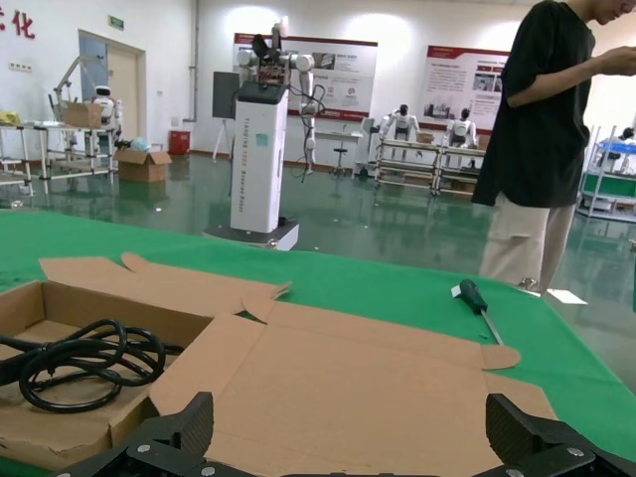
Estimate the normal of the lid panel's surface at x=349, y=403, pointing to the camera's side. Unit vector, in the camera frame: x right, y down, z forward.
x=0.14, y=-0.93, z=-0.33

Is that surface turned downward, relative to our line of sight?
Nope.

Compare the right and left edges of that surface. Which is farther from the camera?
The right edge.

